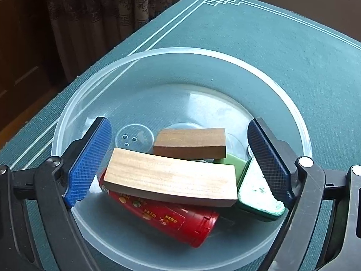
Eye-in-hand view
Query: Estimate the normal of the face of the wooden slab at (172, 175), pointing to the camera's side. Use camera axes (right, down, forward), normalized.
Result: (0.14, -0.61, -0.78)
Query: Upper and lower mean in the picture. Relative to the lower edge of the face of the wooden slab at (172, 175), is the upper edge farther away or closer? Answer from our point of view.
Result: farther away
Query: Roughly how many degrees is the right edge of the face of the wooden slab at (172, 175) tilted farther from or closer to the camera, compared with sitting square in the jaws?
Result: 7° farther from the camera
